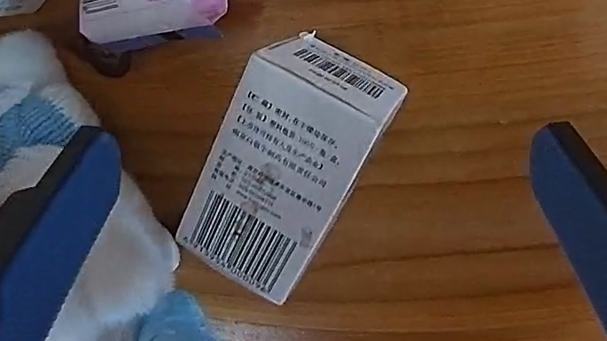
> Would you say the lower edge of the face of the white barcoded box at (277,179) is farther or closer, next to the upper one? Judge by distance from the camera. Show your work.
Normal (right, down, forward): x=-0.32, y=0.35, z=-0.88
Result: farther
